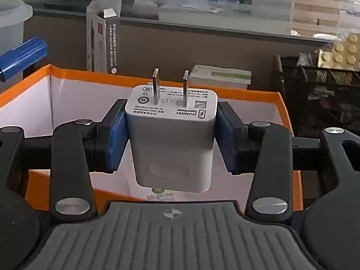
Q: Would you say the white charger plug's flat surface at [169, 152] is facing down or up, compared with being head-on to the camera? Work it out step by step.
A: Normal (right, down, forward): x=-0.12, y=0.64, z=-0.76
Result: down
